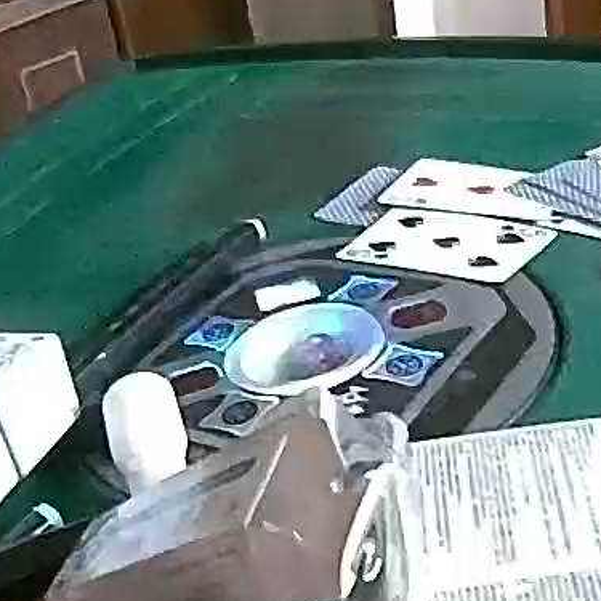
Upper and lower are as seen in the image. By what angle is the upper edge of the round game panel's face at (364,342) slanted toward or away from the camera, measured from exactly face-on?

58 degrees away.

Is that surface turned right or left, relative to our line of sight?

Left.

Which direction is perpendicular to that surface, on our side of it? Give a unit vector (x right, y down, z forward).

[-0.19, -0.86, -0.48]

